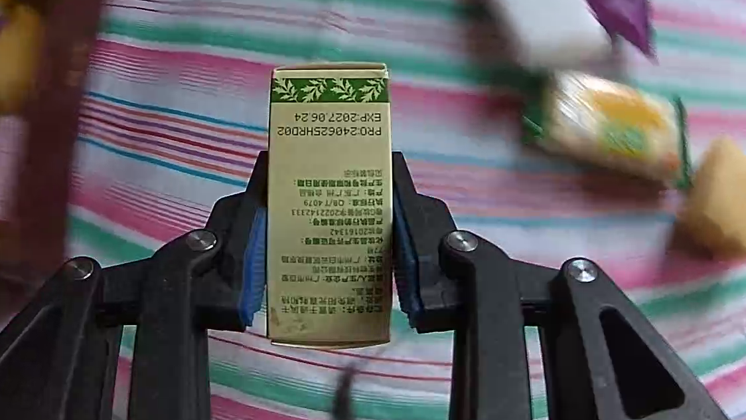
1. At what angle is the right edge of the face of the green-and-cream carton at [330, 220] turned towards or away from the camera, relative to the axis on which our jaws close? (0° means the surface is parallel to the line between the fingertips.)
Towards by 1°.
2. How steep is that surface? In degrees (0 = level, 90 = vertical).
10°.
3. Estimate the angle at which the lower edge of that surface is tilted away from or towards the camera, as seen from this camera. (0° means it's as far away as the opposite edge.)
0°.
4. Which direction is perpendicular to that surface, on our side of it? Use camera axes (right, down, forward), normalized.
x=0.09, y=-0.02, z=-1.00
